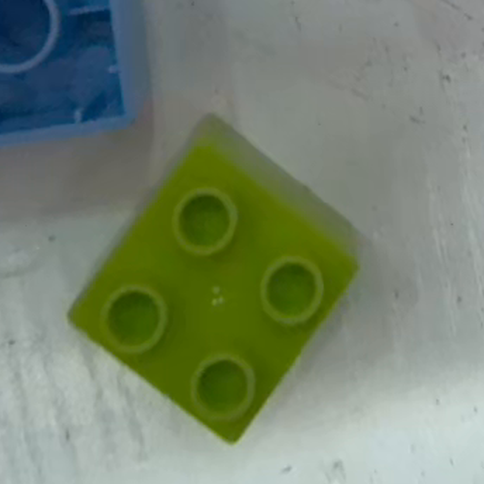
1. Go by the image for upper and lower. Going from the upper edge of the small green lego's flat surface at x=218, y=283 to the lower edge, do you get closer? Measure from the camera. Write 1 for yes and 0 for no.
0
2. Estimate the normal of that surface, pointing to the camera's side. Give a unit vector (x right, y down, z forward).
[0.01, 0.29, -0.96]
